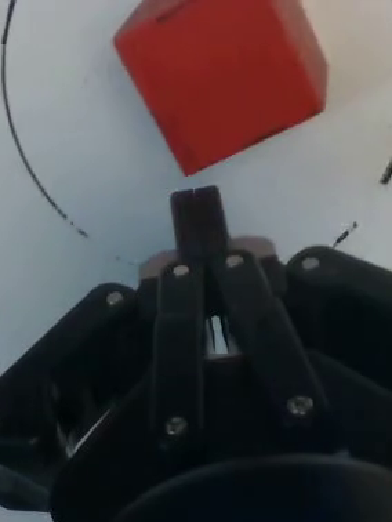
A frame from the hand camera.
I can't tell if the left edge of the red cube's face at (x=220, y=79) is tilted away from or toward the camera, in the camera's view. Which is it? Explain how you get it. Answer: Normal (right, down, forward): [-0.16, 0.54, -0.82]
Result: away from the camera
